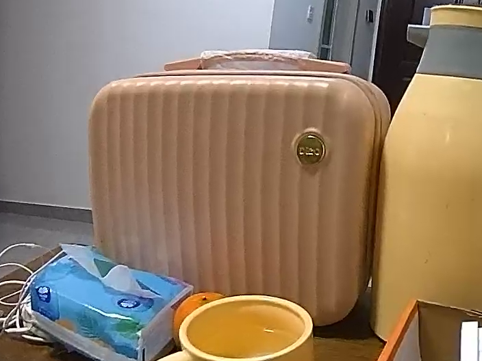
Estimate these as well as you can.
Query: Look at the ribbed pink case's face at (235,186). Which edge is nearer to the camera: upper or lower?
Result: Upper
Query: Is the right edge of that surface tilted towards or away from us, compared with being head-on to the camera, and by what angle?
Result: 25° towards
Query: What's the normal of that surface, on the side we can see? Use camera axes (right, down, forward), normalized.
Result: x=-0.41, y=0.19, z=-0.89
